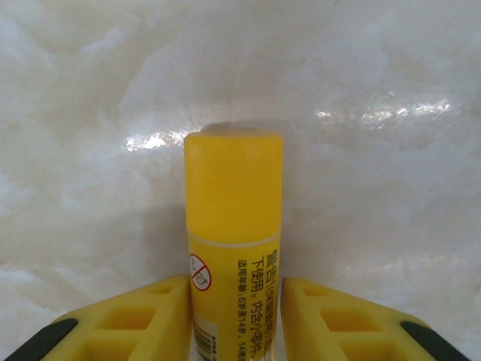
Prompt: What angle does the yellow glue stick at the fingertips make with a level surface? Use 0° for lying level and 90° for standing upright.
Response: 2°.

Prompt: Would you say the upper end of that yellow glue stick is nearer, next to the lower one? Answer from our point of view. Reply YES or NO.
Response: YES

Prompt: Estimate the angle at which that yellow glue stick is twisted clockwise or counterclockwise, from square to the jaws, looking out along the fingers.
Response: Clockwise by 1°.

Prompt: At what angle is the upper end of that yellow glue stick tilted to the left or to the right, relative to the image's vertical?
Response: To the right by 1°.

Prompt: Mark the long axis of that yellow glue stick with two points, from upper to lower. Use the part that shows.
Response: (237, 129) and (233, 360)

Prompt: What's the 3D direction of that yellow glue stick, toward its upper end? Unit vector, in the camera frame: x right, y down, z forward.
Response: x=0.02, y=-0.98, z=-0.21

